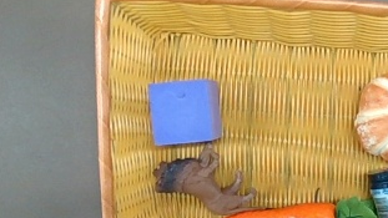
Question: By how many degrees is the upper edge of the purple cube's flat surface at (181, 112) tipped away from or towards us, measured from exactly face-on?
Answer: 1° away

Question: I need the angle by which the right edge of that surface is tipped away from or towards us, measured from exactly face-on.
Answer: 12° towards

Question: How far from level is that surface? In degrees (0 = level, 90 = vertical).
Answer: 5°

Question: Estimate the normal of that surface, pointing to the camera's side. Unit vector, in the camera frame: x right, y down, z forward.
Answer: x=-0.19, y=-0.03, z=-0.98

